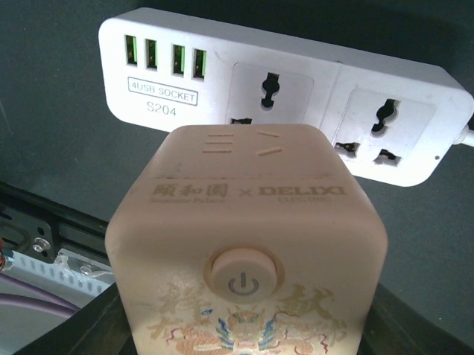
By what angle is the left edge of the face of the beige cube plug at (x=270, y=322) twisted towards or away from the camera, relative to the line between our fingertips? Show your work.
Normal (right, down, forward): x=-0.02, y=0.43, z=-0.90
Line between the fingertips: x=1.00, y=-0.01, z=-0.02
Result: 0°.
